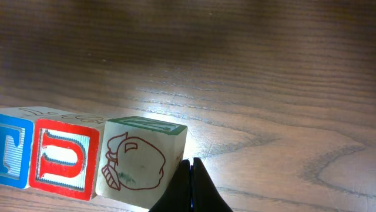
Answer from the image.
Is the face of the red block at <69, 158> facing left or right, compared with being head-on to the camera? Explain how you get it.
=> Normal (right, down, forward): [-0.17, 0.04, -0.98]
Result: left
